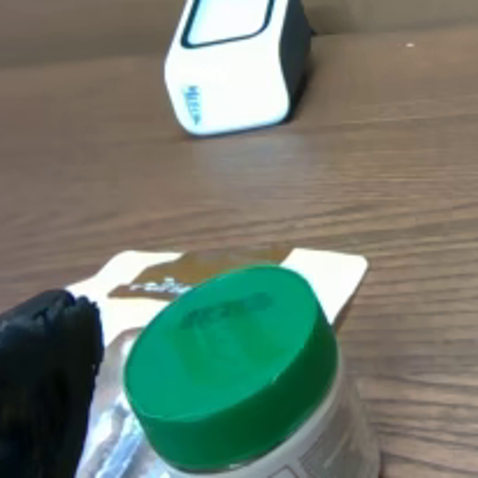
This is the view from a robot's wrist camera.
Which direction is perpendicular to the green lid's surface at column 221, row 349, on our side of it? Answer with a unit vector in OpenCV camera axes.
[-0.31, -0.76, -0.58]

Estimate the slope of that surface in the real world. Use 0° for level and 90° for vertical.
3 degrees

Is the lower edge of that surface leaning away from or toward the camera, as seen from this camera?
toward the camera

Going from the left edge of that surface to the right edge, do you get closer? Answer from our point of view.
yes

